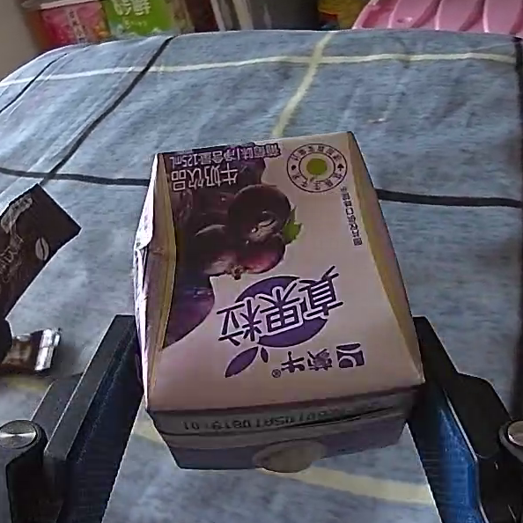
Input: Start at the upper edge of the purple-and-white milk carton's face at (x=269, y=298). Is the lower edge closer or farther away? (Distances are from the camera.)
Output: closer
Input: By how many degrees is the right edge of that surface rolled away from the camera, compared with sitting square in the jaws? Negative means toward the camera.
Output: -6
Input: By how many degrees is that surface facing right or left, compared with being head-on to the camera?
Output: 6 degrees left
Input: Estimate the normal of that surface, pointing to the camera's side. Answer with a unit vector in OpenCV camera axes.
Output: x=-0.10, y=-0.61, z=-0.79
